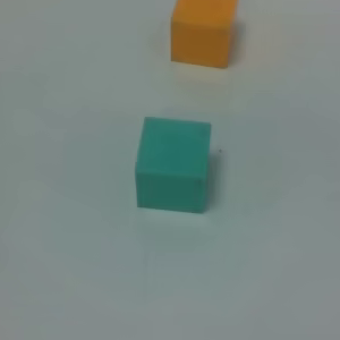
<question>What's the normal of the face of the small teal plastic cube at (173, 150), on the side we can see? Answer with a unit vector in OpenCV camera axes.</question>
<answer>[0.03, -0.58, -0.82]</answer>
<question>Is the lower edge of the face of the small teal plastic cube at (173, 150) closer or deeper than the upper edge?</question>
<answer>closer</answer>
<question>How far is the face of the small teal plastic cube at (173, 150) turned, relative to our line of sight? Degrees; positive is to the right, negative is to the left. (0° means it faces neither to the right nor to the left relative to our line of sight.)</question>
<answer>2</answer>
